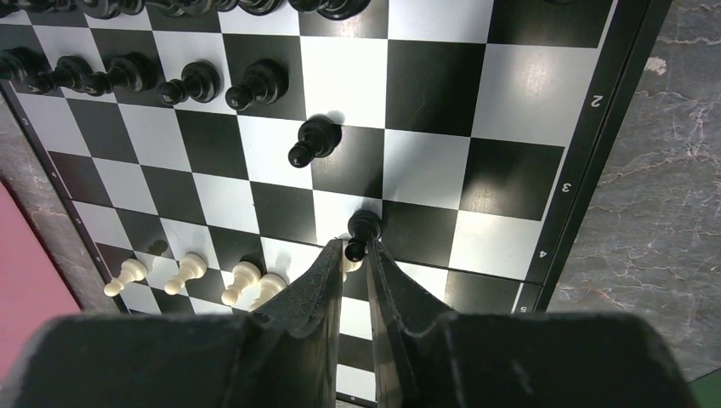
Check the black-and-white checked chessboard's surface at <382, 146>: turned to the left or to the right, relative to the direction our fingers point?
Left.
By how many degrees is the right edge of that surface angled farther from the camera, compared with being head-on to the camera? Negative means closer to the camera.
-14
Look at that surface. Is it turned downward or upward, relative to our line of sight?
Down.
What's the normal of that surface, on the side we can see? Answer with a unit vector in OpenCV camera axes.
[-0.27, 0.53, -0.81]
